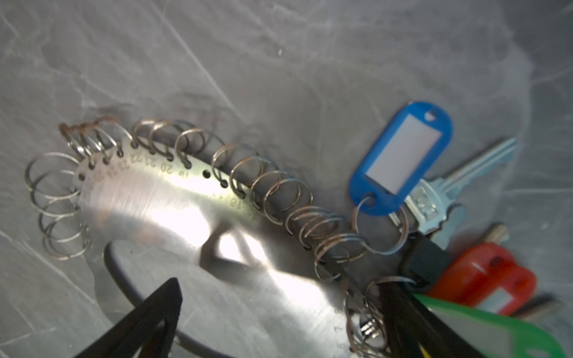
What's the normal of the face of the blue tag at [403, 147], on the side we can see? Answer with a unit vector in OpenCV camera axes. x=-0.12, y=0.22, z=-0.97
